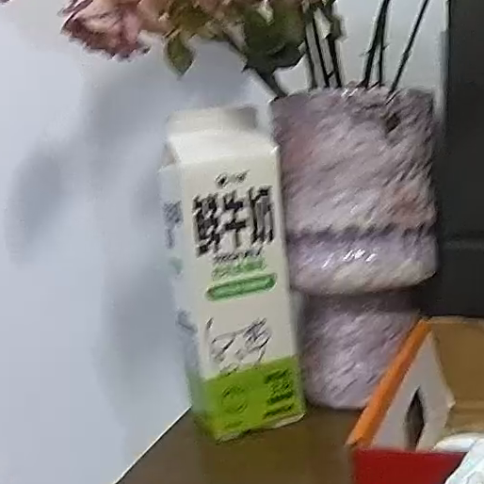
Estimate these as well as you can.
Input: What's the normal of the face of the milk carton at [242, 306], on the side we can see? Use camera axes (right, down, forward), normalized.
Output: (0.29, 0.06, -0.95)
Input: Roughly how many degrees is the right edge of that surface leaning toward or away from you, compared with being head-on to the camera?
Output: 17° away
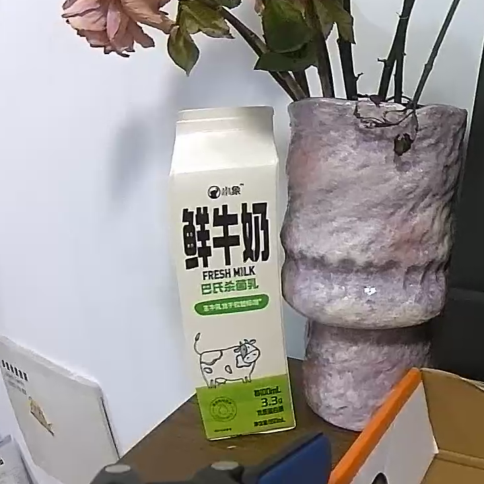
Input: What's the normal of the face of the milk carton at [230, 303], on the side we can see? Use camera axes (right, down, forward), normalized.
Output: (0.03, 0.23, -0.97)
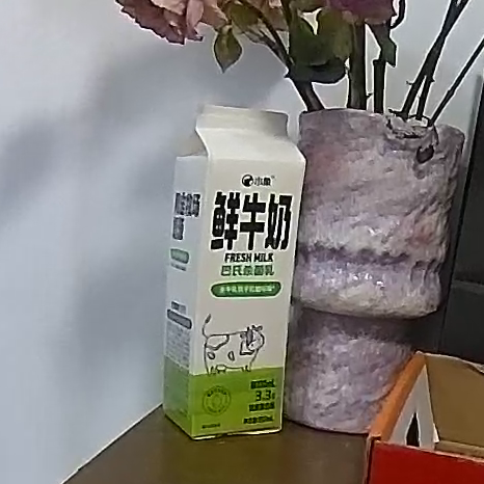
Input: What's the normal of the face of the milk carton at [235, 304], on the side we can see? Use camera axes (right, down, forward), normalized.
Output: (0.38, 0.09, -0.92)
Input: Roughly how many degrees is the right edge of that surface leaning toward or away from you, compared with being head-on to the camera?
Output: 22° away
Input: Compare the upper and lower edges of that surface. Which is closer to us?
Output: upper
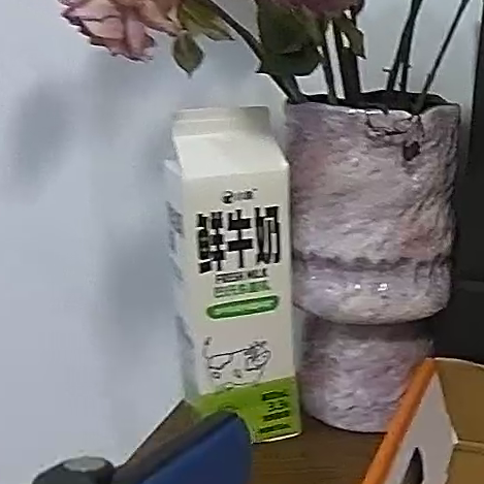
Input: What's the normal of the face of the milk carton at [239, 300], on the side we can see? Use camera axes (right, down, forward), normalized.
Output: (0.27, 0.25, -0.93)
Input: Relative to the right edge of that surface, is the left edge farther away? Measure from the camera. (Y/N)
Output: N
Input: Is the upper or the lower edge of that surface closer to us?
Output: upper
